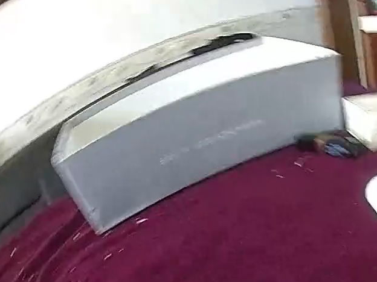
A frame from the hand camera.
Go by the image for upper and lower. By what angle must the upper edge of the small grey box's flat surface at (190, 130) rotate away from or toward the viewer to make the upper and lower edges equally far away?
Turn it away from the viewer by 18 degrees.

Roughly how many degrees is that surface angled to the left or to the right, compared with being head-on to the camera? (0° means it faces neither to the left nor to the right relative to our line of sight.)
To the right by 15 degrees.

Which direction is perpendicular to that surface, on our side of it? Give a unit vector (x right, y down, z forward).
(0.24, 0.33, -0.91)

